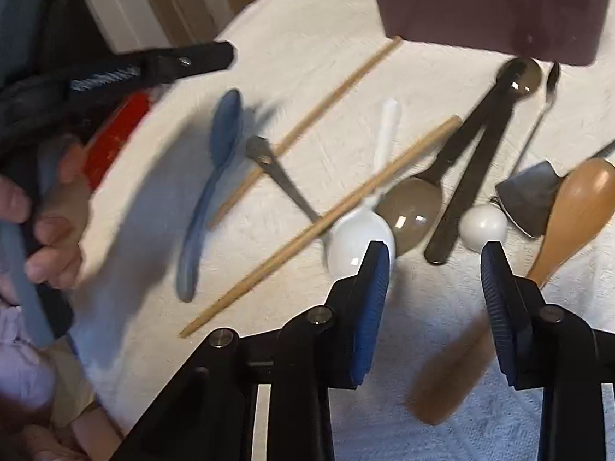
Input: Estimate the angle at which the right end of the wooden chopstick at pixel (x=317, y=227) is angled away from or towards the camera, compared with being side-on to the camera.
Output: 4 degrees towards
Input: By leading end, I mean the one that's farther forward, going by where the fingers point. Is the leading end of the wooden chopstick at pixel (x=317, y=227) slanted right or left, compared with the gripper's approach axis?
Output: right
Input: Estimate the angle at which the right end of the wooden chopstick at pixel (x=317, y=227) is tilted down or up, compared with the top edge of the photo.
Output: 38 degrees up
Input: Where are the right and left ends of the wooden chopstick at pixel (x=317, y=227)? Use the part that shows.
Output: (x=460, y=118) and (x=181, y=337)
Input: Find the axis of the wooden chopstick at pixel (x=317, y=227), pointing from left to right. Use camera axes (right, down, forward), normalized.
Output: (0.79, -0.61, -0.09)
